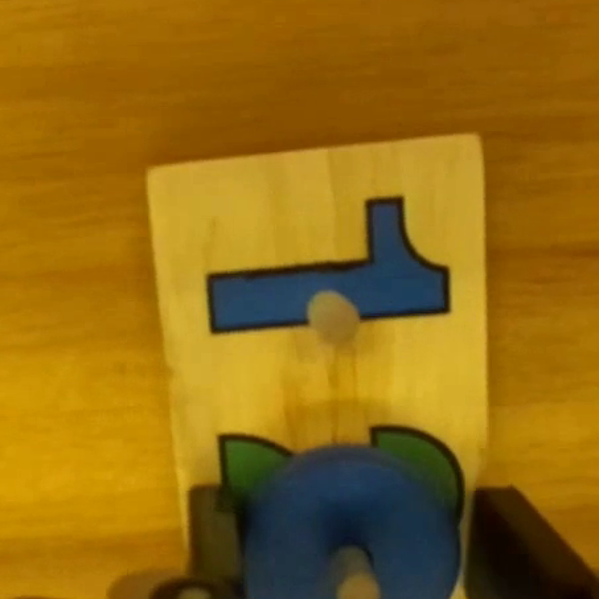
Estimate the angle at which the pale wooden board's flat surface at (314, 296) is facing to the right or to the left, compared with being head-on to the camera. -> To the right by 6°
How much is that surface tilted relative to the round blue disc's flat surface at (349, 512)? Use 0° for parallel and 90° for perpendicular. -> 7°
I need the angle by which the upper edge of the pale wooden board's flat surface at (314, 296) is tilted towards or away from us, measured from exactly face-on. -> Towards us by 7°
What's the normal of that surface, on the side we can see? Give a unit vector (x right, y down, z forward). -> (0.09, 0.12, -0.99)
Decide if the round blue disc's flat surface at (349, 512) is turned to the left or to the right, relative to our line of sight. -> To the right
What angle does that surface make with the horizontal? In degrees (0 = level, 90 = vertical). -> 8°
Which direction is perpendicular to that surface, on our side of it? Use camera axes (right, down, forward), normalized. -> (0.09, 0.00, -1.00)
